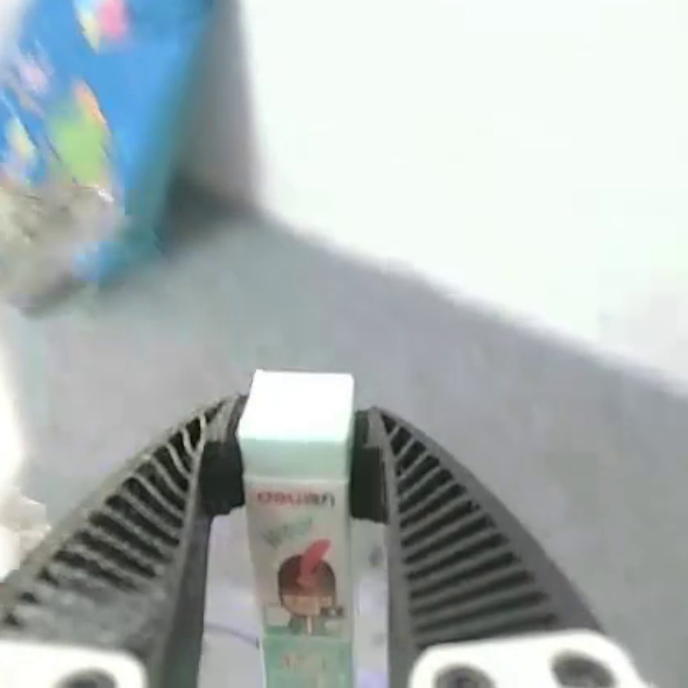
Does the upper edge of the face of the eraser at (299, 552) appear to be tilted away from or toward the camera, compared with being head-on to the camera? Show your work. Normal (right, down, forward): x=-0.05, y=0.55, z=-0.84
Result: Toward.
